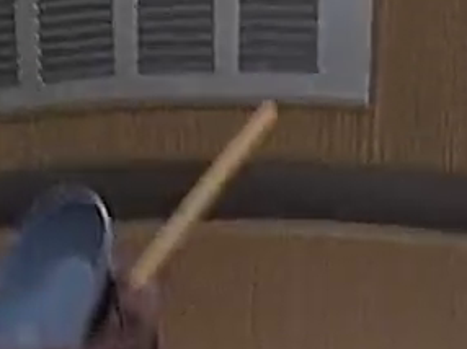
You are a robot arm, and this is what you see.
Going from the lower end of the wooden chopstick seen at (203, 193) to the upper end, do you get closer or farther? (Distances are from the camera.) Farther
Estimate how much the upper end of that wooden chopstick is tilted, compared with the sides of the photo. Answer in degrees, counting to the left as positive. -38
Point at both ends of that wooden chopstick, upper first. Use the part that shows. (277, 104) and (133, 286)
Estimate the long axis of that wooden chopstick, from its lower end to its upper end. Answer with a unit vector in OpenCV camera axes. (0.52, -0.74, 0.42)
